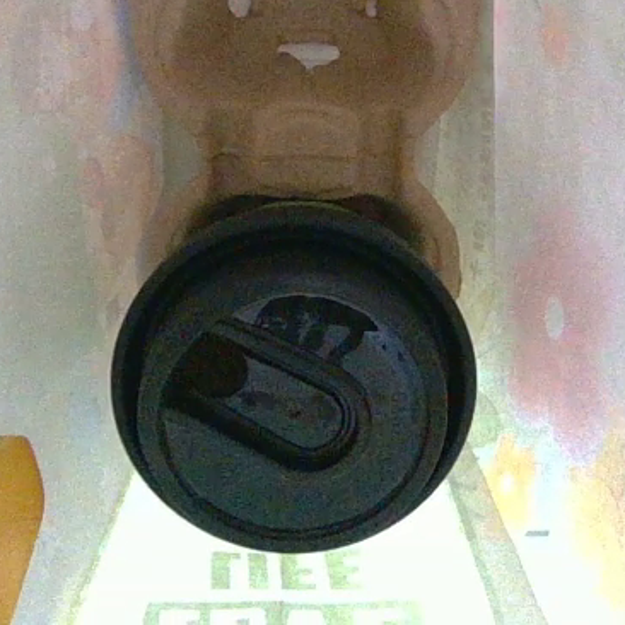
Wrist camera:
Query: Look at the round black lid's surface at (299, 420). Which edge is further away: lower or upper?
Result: the lower edge
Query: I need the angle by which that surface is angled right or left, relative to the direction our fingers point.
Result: 0 degrees
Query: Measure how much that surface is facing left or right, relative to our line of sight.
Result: 4 degrees left
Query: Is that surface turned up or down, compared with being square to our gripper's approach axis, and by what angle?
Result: 12 degrees up
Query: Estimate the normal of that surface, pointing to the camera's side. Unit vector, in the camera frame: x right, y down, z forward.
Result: x=-0.04, y=0.38, z=-0.93
